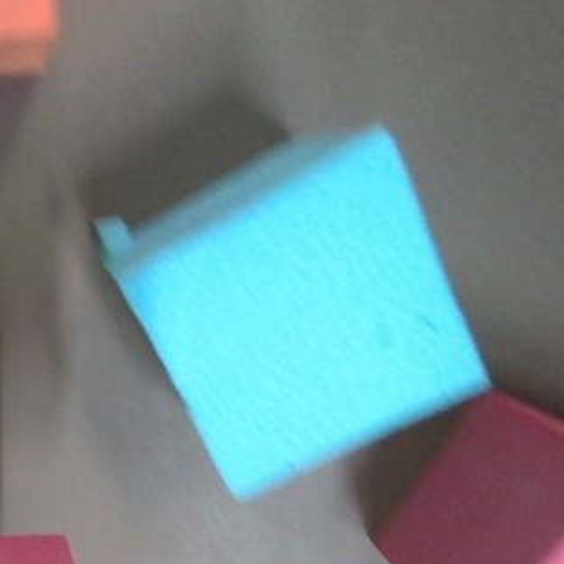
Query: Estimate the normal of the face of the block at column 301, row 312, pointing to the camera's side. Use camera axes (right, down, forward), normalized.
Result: (0.29, 0.15, -0.95)
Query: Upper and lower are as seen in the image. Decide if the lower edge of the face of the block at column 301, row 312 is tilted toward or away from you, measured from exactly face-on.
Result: away
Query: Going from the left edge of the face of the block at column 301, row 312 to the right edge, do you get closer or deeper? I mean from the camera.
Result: deeper
